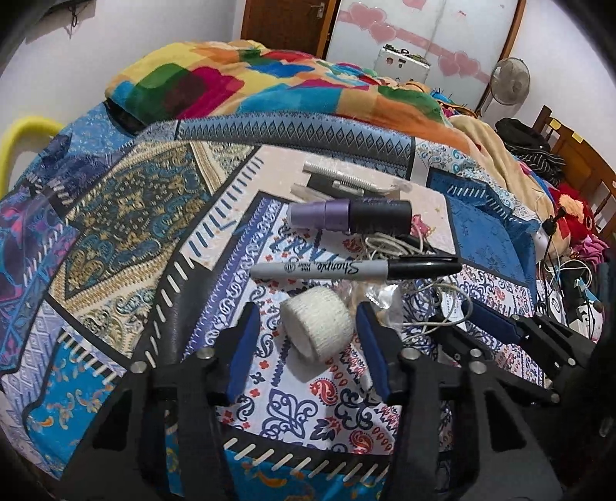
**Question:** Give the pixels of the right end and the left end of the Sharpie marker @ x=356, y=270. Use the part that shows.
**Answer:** x=462, y=265 and x=249, y=271

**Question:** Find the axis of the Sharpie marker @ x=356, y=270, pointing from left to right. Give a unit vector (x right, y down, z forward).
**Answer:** x=0.98, y=-0.03, z=-0.20

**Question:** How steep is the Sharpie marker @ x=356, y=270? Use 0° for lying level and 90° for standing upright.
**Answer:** 20°

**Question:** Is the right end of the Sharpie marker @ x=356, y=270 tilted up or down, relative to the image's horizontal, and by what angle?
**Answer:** Up by 2°

